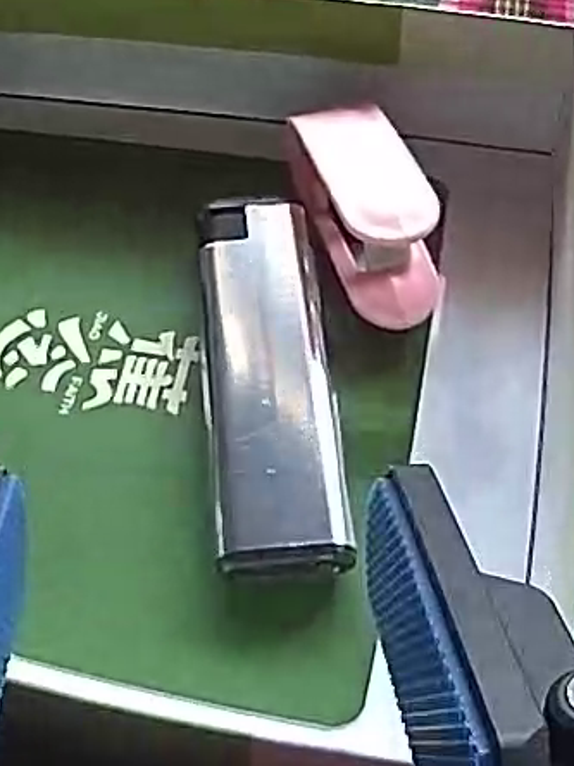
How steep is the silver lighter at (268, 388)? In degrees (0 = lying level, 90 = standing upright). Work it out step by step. Ends: lower (283, 577); upper (250, 199)
Axis, upper to lower (right, down, forward): x=0.09, y=0.82, z=-0.56
Up: x=-0.01, y=-0.58, z=-0.82
Result: 1°
